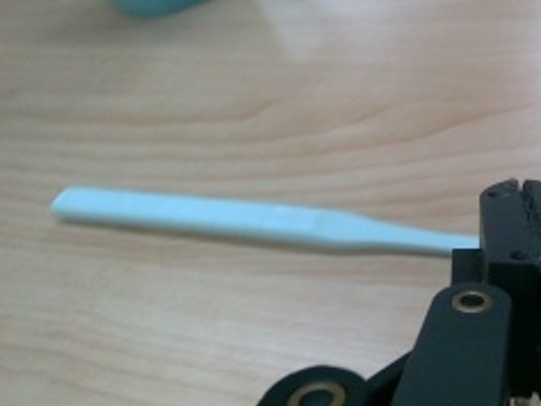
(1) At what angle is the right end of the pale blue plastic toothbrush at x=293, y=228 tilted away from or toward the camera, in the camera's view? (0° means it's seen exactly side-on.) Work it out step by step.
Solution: Ends: right x=477, y=248; left x=52, y=200
Axis, left to right (right, down, forward): [0.84, 0.10, -0.53]
Result: toward by 34 deg
